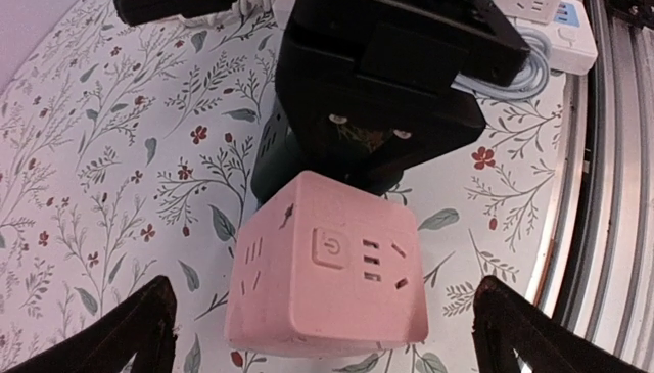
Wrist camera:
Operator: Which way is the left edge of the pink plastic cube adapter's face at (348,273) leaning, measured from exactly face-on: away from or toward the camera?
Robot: toward
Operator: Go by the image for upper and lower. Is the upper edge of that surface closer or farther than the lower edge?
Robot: farther
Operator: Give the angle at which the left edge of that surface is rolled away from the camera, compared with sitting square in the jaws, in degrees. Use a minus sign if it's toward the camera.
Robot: -33
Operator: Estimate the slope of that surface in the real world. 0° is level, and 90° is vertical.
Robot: 42°
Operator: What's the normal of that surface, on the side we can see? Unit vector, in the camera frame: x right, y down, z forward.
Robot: (0.55, -0.41, -0.73)
